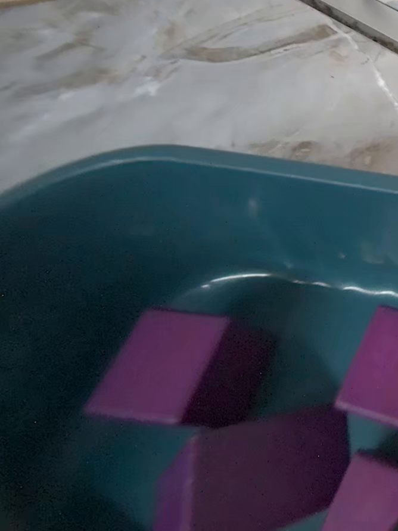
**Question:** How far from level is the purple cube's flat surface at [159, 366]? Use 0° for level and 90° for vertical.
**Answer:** 1°

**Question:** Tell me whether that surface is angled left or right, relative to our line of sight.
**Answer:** left

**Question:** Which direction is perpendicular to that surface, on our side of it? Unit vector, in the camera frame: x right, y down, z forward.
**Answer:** [-0.55, -0.39, -0.73]

